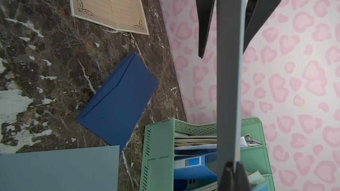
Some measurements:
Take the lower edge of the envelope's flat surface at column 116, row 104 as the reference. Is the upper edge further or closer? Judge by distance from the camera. Further.
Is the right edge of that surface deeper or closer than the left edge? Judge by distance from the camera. Deeper.
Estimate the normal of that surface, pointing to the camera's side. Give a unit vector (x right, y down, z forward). (0.80, -0.22, -0.56)
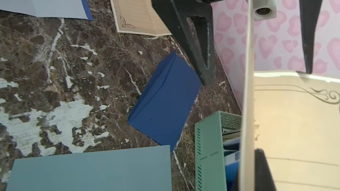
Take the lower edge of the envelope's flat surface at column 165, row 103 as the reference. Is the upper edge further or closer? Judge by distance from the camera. Further.
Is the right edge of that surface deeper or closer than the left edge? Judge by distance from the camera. Deeper.
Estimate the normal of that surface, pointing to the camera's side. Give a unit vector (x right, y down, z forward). (0.53, -0.36, -0.76)
